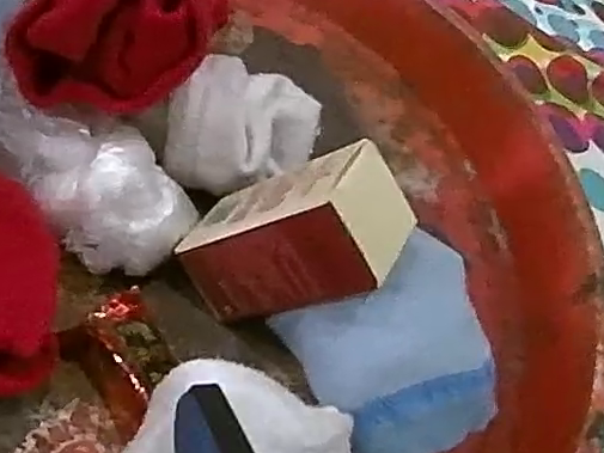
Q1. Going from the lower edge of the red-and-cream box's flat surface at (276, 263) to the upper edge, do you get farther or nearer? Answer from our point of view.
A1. Nearer

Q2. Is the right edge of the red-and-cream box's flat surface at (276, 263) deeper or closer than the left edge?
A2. Closer

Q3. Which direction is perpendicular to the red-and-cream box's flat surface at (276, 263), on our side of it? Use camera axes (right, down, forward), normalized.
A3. [-0.38, 0.58, -0.72]

